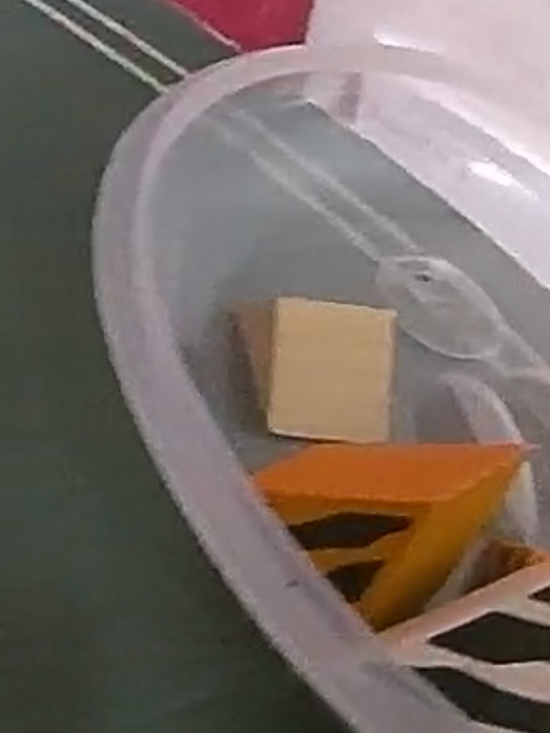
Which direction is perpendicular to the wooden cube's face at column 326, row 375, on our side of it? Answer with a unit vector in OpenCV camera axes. x=0.36, y=-0.13, z=-0.92
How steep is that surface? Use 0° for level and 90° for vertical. 39°
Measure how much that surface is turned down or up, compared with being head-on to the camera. Up by 8°
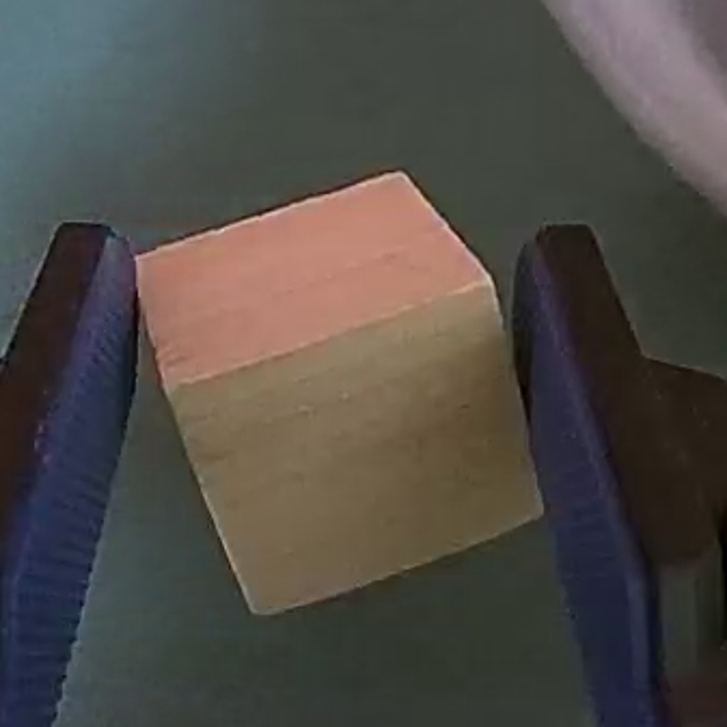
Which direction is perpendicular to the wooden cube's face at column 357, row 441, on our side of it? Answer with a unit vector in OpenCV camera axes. x=0.22, y=0.54, z=-0.81
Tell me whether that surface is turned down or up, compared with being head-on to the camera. Down
